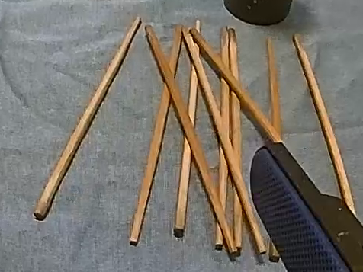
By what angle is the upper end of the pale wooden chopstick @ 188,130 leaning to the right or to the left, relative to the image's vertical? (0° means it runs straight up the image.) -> To the left by 21°
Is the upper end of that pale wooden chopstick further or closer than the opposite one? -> Further
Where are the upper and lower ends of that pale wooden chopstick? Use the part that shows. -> 146,25 and 226,235
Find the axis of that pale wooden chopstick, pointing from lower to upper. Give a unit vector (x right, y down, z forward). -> x=-0.28, y=-0.76, z=0.59
